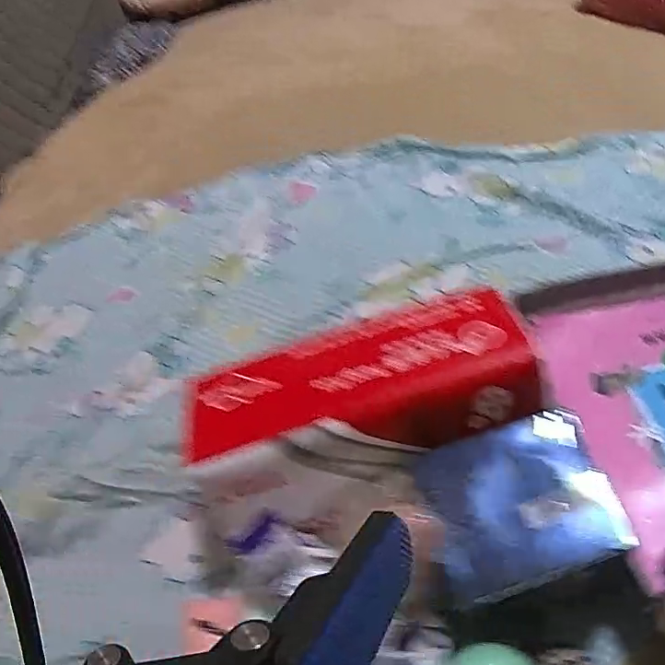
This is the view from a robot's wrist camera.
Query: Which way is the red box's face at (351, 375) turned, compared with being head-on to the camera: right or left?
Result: Left.
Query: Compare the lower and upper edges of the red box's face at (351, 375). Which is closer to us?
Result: The lower edge.
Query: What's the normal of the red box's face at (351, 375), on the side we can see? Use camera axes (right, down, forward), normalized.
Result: (-0.27, -0.74, -0.62)
